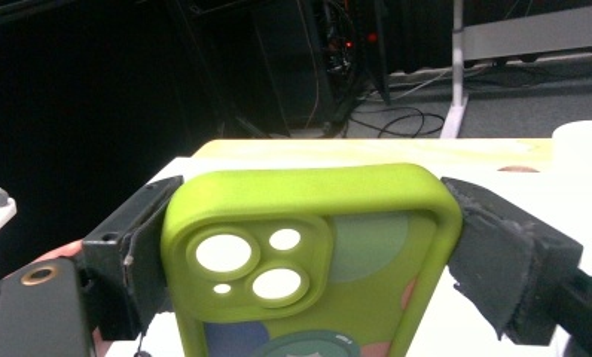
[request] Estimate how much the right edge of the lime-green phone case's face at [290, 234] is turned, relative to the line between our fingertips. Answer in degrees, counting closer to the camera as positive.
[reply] -6
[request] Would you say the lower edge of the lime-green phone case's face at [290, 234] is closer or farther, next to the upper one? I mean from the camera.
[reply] farther
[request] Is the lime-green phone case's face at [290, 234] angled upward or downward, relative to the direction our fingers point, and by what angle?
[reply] downward by 11 degrees
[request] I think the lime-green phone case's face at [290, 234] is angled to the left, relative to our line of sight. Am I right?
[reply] no
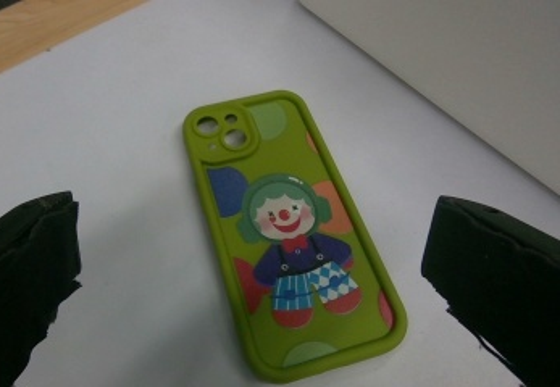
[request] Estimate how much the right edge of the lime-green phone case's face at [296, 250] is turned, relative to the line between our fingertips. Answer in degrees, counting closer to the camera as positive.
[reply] 1
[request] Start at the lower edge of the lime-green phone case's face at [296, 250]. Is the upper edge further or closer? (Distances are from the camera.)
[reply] further
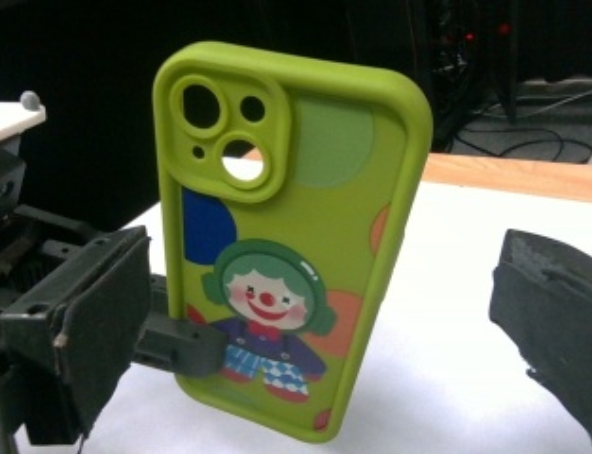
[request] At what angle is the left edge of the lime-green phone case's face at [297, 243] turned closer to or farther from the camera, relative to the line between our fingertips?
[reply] farther from the camera by 17 degrees
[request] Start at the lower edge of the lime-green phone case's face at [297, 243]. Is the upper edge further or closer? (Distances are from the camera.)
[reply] closer
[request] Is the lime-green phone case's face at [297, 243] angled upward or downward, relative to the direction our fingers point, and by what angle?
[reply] downward by 13 degrees
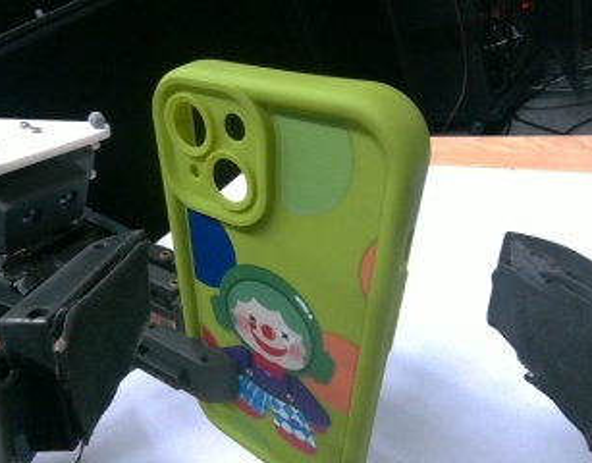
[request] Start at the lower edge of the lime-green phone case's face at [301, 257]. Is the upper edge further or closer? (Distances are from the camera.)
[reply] closer
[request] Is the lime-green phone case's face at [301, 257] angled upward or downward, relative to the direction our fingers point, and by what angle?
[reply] downward by 13 degrees
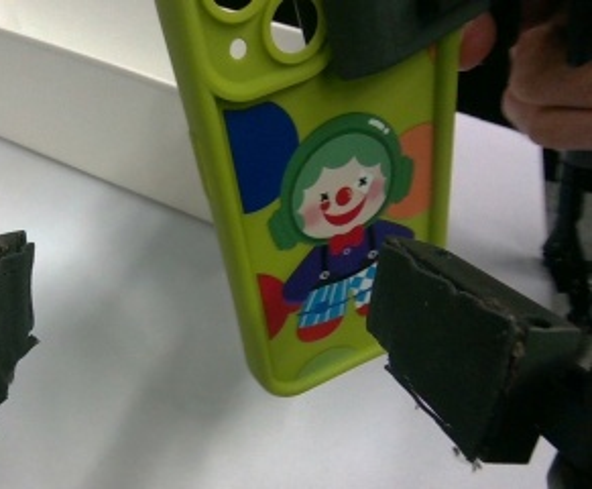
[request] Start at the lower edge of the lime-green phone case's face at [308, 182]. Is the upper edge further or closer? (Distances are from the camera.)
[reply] closer
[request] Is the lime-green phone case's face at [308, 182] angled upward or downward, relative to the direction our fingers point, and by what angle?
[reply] downward by 11 degrees
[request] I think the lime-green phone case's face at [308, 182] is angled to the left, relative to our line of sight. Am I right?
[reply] no
